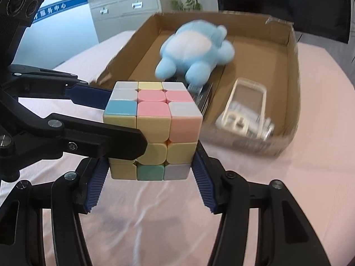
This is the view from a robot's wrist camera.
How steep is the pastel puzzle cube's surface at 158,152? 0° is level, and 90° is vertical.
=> 84°
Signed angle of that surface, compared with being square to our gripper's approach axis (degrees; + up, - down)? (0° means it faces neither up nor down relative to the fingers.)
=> -12
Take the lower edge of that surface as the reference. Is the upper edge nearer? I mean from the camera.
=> yes
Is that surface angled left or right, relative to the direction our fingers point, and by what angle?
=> right by 1°
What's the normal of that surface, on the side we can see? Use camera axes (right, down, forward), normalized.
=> x=0.16, y=0.64, z=-0.75
